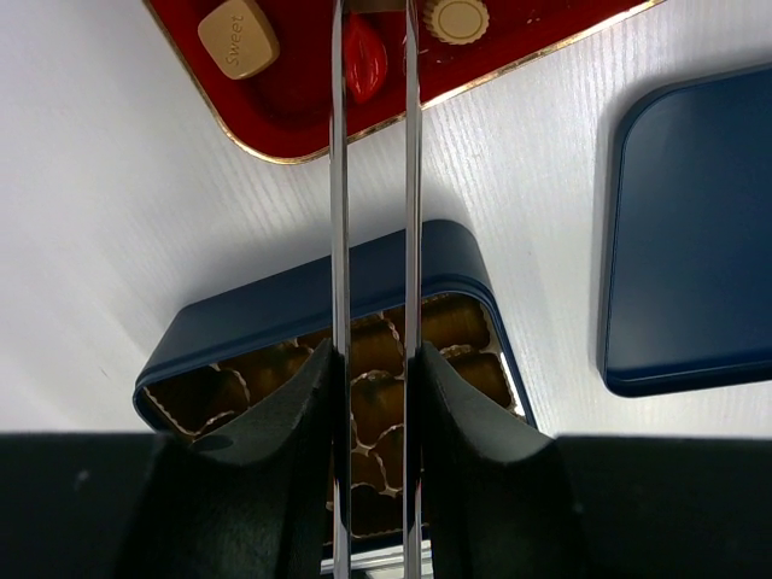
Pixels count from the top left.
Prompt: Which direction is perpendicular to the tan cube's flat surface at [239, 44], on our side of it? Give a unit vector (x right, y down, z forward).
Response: x=-0.01, y=0.55, z=-0.83

